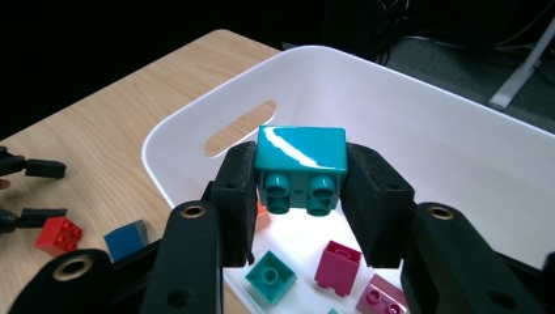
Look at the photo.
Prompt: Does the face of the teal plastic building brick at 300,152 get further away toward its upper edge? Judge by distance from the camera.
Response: yes

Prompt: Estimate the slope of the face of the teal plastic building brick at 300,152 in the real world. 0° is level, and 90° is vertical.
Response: 11 deg

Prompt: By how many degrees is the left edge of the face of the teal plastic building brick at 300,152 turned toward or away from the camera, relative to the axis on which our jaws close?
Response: 1 deg away

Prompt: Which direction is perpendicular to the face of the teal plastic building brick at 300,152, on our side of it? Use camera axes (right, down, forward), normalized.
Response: [-0.01, -0.52, -0.85]

